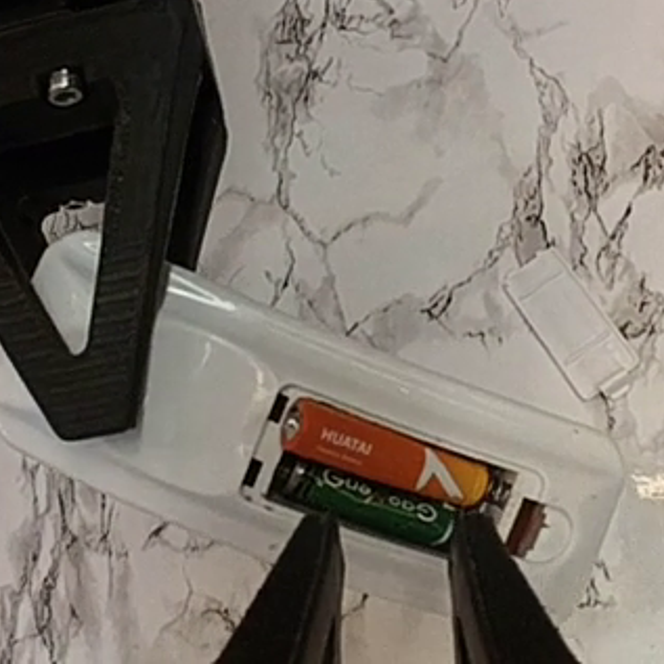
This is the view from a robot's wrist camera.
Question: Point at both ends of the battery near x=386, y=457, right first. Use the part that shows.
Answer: x=490, y=491 and x=283, y=418

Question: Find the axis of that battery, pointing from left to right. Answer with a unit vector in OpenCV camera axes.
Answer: x=0.91, y=0.38, z=0.15

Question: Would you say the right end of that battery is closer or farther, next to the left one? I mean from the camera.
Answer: Farther

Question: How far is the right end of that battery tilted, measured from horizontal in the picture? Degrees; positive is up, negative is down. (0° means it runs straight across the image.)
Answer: -19

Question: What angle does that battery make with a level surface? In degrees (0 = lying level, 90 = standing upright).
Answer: 38 degrees

